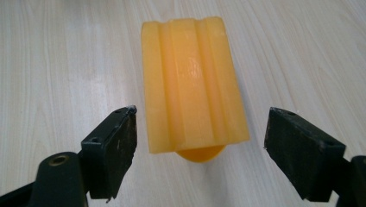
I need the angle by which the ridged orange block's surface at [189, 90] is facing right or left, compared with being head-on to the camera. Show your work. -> Normal (right, down, forward): [0.05, -0.28, -0.96]
Result: Right by 5 degrees.
